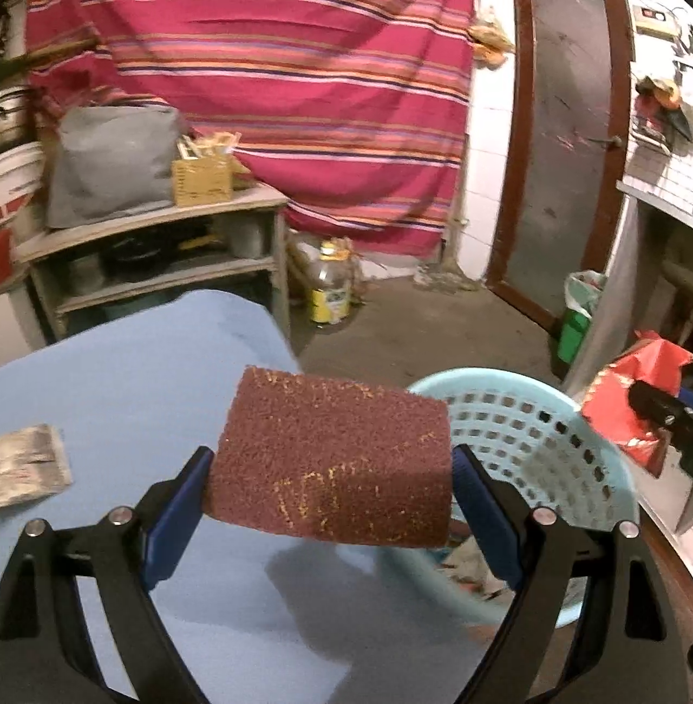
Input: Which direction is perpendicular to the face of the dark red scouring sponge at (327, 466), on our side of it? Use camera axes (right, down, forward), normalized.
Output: [0.09, -0.62, -0.78]
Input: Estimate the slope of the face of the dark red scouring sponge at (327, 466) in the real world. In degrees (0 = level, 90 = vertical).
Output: 14 degrees
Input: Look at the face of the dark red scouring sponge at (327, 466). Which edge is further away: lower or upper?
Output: upper
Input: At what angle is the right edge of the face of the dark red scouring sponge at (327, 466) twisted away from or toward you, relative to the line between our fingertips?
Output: away by 2 degrees
